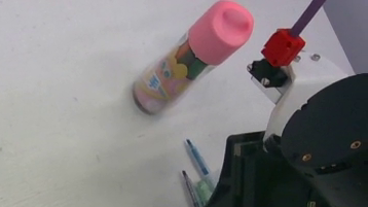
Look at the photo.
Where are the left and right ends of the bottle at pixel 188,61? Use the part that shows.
137,105 and 248,11
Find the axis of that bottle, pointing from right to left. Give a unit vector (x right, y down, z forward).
x=-0.63, y=0.43, z=0.65
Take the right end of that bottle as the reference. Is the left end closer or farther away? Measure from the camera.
farther away
